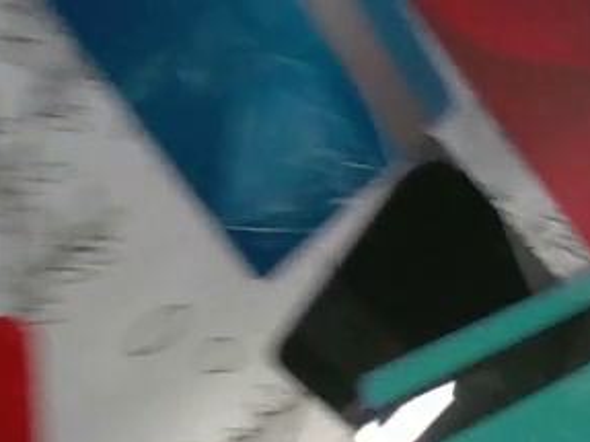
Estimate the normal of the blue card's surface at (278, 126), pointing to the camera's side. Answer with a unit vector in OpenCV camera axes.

x=0.42, y=-0.10, z=-0.90

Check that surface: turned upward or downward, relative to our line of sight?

Up

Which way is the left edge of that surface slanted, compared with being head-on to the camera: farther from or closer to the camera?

Closer

